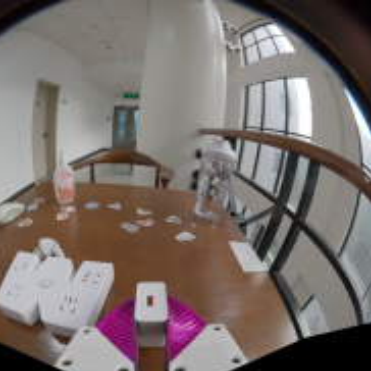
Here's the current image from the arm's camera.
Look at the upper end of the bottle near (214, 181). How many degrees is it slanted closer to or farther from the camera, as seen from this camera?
closer by 12 deg

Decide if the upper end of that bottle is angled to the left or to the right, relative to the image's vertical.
right

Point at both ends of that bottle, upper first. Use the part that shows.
(221, 139) and (204, 222)

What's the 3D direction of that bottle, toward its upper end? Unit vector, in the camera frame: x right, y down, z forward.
x=0.18, y=-0.95, z=-0.25

